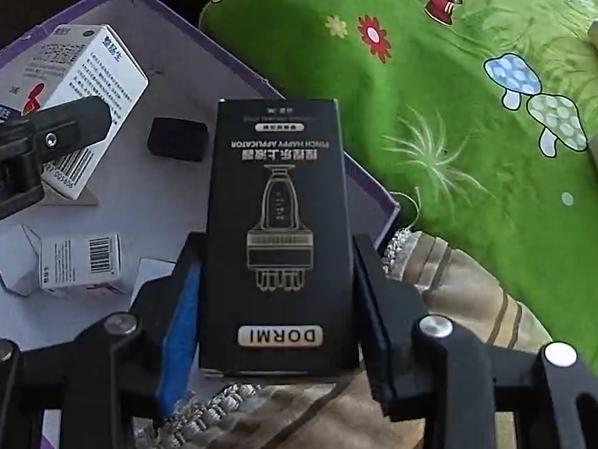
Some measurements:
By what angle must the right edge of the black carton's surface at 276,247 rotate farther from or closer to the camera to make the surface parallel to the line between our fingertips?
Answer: turn it 1° farther from the camera
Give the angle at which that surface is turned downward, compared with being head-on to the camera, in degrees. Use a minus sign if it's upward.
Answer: -19
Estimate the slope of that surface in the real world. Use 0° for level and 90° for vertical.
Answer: 3°
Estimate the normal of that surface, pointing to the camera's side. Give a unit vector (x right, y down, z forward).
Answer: x=0.02, y=-0.37, z=-0.93
